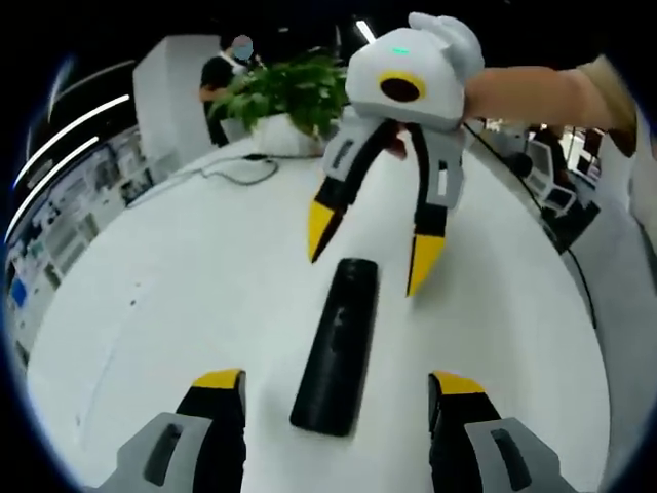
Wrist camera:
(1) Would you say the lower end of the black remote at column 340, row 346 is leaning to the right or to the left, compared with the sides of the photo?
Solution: To the left.
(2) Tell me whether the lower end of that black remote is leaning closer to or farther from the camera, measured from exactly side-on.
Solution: Closer to the camera.
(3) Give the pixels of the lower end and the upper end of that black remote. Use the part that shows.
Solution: column 320, row 433 and column 358, row 258
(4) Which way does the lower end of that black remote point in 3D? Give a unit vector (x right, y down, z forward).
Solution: x=-0.23, y=0.63, z=-0.74
